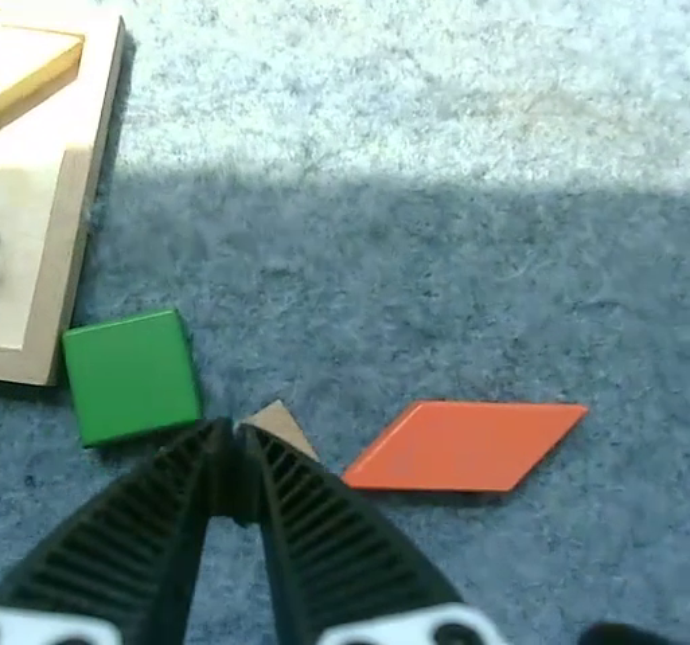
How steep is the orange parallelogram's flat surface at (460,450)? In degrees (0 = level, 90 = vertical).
5 degrees
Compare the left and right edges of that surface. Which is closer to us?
Left
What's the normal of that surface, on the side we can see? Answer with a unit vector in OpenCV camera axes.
x=0.13, y=-0.06, z=-0.99
